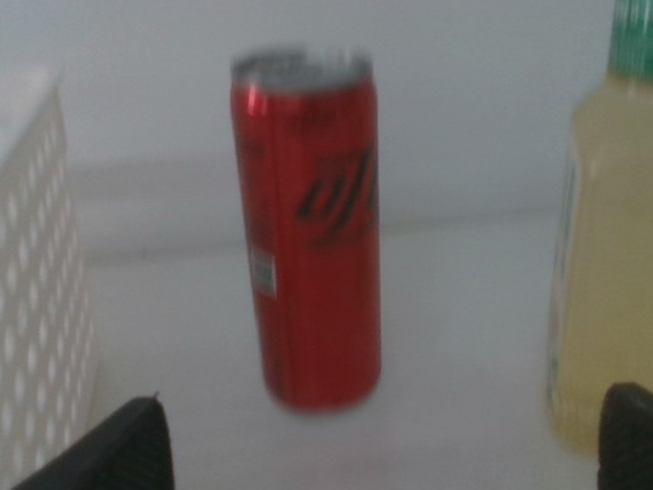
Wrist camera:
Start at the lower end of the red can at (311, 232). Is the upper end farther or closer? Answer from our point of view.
Closer.

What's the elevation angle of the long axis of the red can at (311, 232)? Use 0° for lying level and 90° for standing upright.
87°.

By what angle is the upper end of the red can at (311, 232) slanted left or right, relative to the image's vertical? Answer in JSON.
{"direction": "left", "degrees": 4}

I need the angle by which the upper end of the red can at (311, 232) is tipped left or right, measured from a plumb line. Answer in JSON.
{"direction": "none", "degrees": 0}

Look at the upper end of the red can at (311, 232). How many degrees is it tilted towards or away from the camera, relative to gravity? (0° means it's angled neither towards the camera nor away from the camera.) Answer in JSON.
{"direction": "towards", "degrees": 3}

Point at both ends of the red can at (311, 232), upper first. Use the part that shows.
(298, 47) and (323, 412)

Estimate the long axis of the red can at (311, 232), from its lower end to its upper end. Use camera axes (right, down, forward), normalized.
(-0.05, -0.86, -0.50)

